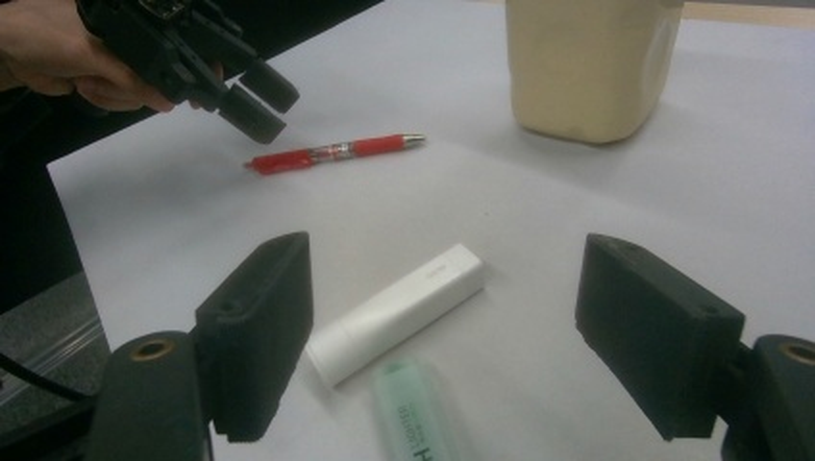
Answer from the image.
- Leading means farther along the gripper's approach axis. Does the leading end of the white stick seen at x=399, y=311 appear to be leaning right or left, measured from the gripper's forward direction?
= Right
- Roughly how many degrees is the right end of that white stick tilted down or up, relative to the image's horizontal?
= 33° up
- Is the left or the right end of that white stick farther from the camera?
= The right end
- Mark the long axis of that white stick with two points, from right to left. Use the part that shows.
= x=480, y=259 and x=314, y=366
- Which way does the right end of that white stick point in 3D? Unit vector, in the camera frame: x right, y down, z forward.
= x=0.82, y=-0.48, z=0.30
